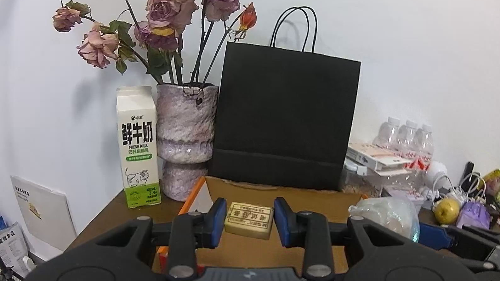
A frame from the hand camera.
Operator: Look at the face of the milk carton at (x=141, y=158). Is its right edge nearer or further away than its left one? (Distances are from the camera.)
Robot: Further away
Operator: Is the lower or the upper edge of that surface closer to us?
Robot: The upper edge
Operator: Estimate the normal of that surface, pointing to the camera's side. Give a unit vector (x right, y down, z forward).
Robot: x=0.55, y=0.27, z=-0.79
